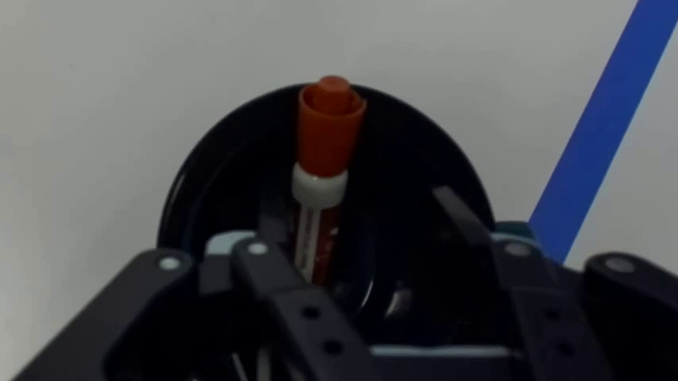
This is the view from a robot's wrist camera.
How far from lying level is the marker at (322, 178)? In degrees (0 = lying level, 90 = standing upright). 43°.
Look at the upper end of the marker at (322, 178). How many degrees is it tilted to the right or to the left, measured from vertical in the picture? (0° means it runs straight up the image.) 8° right.
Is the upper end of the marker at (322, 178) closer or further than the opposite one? Closer.
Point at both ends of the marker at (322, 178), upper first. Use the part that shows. (336, 76) and (307, 282)
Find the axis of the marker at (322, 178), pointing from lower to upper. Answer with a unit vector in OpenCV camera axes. (0.13, -0.79, -0.59)
